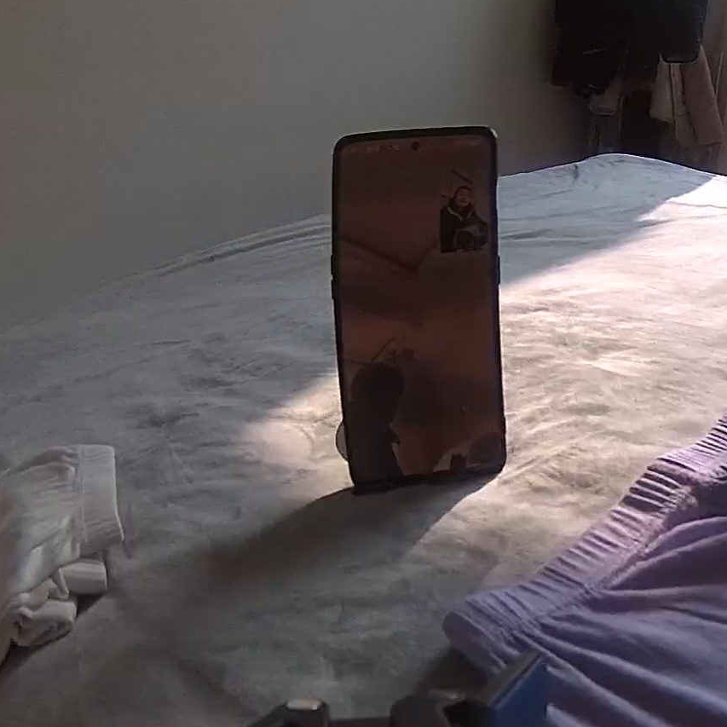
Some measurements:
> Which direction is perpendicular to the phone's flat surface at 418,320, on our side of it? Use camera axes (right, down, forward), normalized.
(-0.07, 0.07, -0.99)
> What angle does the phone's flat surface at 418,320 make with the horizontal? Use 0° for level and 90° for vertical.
73°
